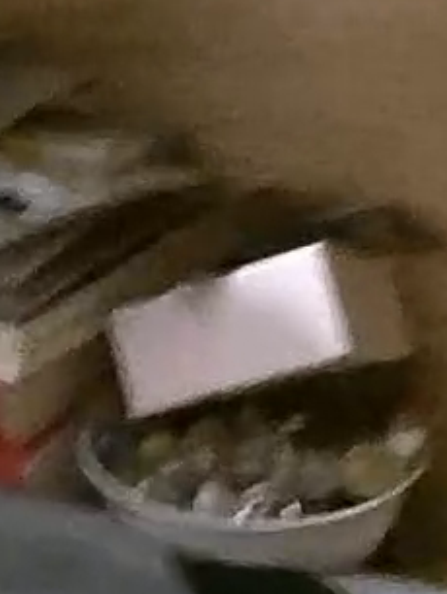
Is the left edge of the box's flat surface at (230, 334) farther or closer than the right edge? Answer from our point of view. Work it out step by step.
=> Normal (right, down, forward): (-0.40, 0.05, -0.92)
Result: Farther.
